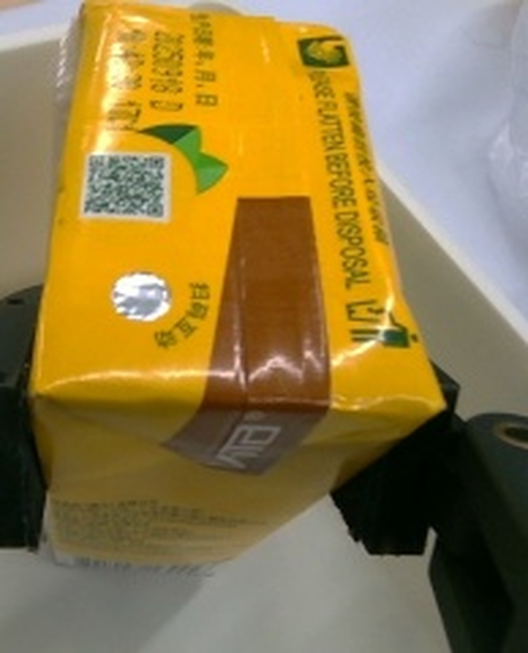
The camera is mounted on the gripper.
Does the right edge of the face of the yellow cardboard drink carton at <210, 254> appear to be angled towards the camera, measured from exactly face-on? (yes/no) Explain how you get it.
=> Normal (right, down, forward): [0.27, -0.45, -0.85]
Result: No
